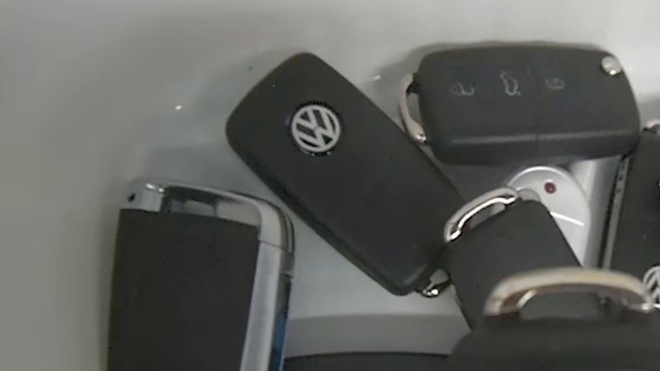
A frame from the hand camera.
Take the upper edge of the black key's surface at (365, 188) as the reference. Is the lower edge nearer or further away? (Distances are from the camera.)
nearer
